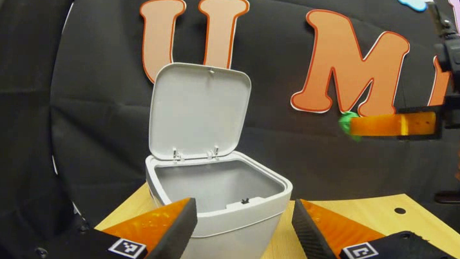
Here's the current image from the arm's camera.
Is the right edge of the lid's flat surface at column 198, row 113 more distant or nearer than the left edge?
More distant
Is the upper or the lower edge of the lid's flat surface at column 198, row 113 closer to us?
Upper
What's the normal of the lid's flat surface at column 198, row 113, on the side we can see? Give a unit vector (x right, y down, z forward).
x=0.53, y=0.39, z=-0.75
